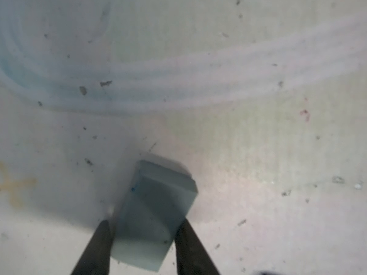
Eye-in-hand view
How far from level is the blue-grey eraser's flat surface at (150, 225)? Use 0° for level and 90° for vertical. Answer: 1°
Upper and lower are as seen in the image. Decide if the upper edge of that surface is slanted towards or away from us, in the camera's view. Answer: towards
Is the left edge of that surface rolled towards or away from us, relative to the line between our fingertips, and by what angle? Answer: away by 2°
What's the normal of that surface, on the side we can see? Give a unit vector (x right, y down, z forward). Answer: (0.15, 0.43, -0.89)
